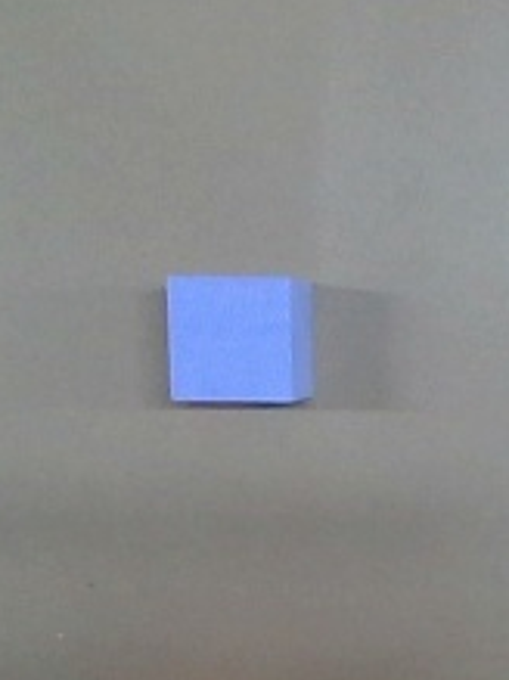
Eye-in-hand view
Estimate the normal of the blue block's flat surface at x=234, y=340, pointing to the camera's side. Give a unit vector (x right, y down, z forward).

[-0.20, 0.04, -0.98]

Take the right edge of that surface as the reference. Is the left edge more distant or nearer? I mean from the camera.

More distant.

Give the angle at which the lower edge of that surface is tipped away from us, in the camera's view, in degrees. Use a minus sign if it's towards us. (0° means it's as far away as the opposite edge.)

3

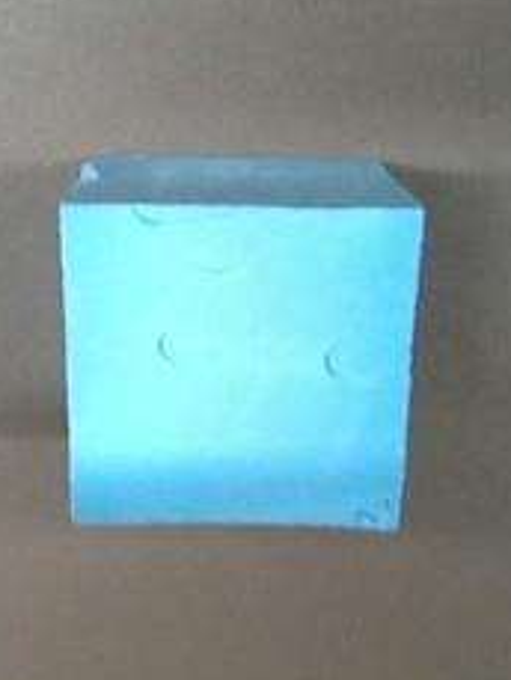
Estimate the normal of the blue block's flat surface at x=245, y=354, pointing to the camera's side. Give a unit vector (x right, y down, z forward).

[0.08, 0.28, -0.96]

